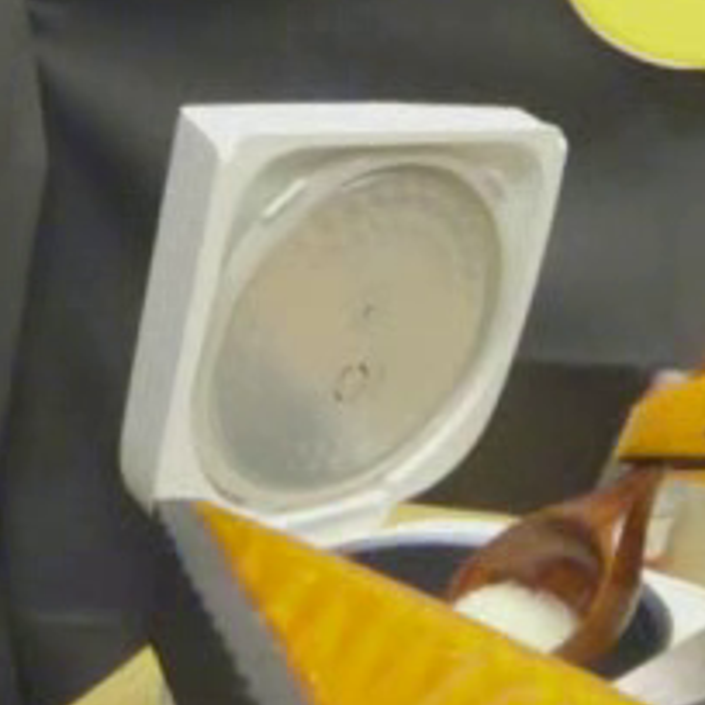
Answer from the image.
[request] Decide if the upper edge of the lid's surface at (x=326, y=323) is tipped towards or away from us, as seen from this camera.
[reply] towards us
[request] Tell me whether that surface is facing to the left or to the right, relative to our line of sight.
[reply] to the right
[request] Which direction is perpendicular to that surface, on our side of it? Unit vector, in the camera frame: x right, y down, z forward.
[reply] x=0.64, y=0.49, z=-0.60
